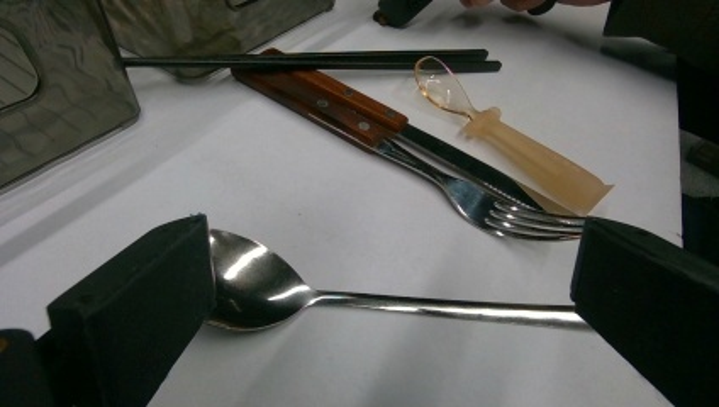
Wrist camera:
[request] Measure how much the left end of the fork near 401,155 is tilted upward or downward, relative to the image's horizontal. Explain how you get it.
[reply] Ends: left 238,59; right 567,255
Result: Up by 31 degrees
